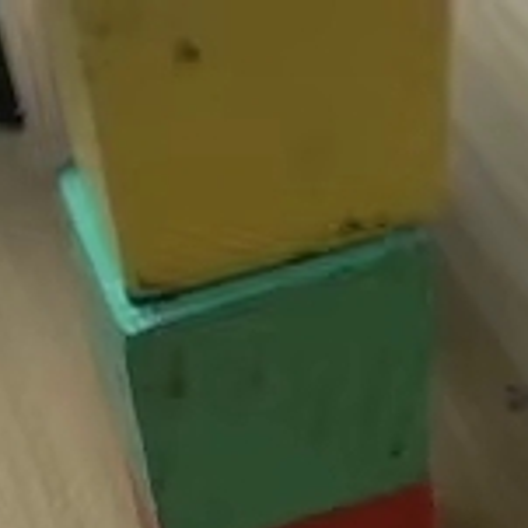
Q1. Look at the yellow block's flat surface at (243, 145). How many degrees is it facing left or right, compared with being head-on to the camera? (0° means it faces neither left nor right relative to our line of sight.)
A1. 17 degrees right.

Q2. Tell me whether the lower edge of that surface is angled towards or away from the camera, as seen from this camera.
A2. Away.

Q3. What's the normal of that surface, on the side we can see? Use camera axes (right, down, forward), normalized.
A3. [0.28, 0.50, -0.82]

